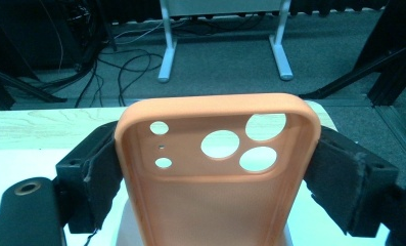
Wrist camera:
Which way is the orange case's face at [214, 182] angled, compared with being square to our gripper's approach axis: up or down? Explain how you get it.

Normal (right, down, forward): [0.04, 0.48, -0.88]
Fingers: [-0.06, -0.31, 0.95]
Result: Down.

